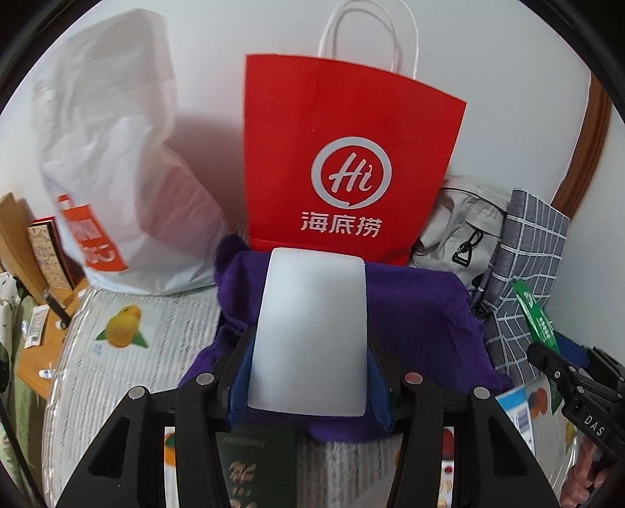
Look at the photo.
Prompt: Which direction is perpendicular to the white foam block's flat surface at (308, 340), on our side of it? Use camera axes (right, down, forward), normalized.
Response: [0.13, -0.54, -0.83]

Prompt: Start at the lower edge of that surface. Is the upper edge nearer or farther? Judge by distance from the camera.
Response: Farther.

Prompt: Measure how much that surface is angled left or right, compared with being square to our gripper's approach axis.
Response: Right by 8 degrees.

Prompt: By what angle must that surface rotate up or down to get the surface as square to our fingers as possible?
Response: Turn it down by 44 degrees.

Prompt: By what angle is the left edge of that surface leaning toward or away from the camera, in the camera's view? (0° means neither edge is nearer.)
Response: Toward by 7 degrees.

